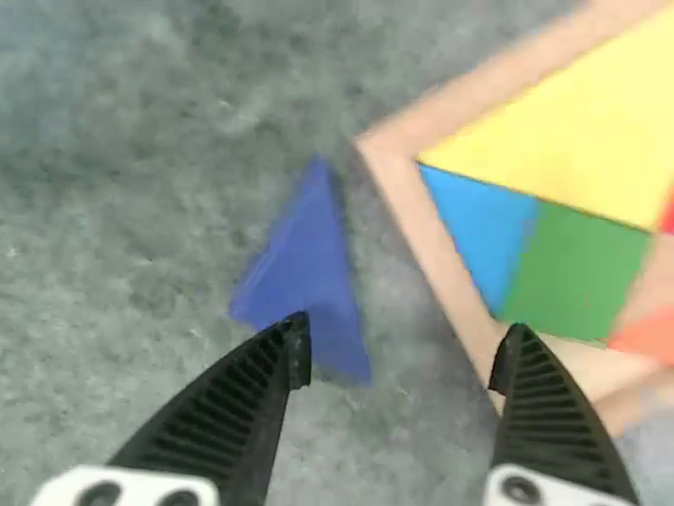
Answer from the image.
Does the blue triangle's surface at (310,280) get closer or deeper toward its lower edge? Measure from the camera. deeper
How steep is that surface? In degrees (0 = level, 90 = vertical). 2°
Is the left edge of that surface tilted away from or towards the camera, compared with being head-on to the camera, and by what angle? towards the camera by 1°
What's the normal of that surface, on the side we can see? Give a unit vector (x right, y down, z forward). x=0.07, y=0.33, z=-0.94
